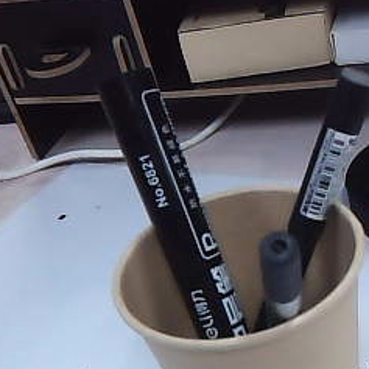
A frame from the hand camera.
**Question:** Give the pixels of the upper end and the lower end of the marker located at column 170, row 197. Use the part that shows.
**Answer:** column 105, row 41 and column 229, row 339

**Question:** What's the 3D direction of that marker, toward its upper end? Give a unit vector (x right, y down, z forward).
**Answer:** (-0.37, -0.93, 0.01)

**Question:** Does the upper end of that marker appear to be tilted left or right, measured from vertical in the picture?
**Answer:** left

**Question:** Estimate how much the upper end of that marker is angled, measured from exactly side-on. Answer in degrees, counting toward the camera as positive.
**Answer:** 0

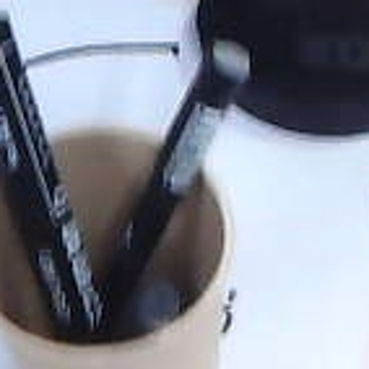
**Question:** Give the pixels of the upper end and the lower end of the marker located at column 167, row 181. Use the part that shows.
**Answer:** column 234, row 43 and column 97, row 327

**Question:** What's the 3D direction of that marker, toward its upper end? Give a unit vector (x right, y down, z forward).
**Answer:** (0.38, -0.74, -0.55)

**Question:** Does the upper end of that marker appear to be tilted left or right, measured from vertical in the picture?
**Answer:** right

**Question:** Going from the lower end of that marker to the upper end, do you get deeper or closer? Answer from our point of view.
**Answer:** closer

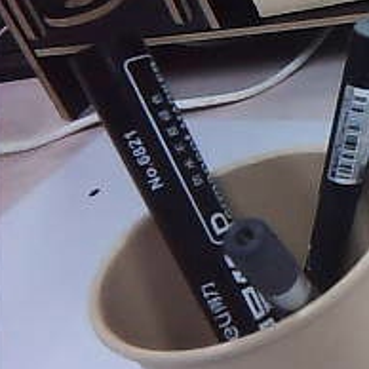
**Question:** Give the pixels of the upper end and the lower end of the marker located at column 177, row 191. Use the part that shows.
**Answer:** column 108, row 40 and column 243, row 338

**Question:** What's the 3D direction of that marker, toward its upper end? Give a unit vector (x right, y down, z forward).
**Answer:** (-0.39, -0.92, 0.00)

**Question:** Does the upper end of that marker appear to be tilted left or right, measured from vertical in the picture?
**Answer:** left

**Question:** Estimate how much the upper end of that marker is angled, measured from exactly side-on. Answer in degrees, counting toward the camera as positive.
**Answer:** 0

